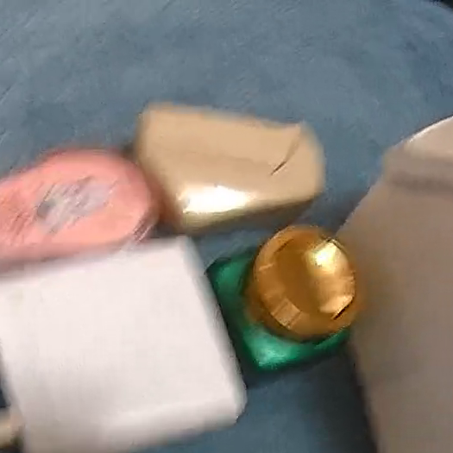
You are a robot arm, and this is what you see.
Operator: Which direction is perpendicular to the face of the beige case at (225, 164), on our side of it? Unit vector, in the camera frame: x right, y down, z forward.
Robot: (0.26, -0.46, -0.85)
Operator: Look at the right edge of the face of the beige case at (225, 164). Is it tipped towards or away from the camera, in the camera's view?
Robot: away from the camera
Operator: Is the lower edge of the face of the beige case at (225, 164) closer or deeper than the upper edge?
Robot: closer
